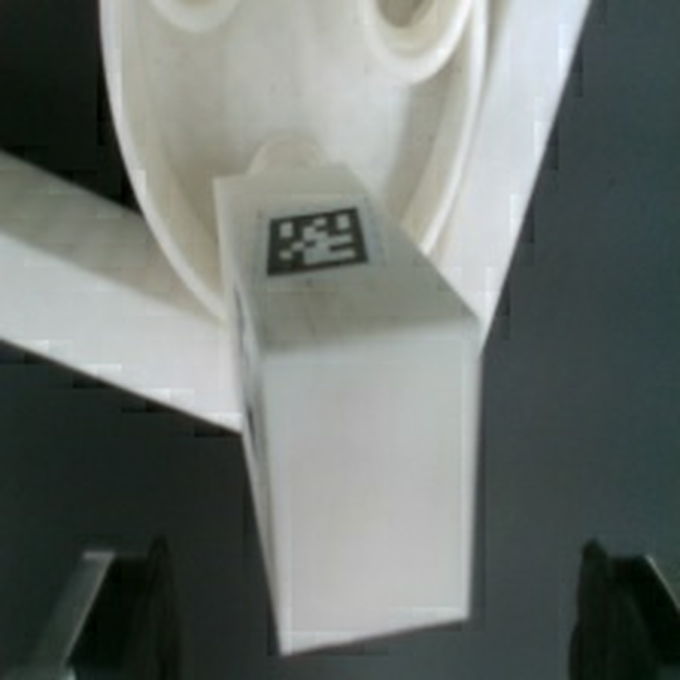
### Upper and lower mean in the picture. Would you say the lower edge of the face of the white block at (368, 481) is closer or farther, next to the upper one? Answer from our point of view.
Farther

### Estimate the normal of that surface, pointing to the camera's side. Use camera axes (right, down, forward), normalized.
(0.05, 0.45, -0.89)

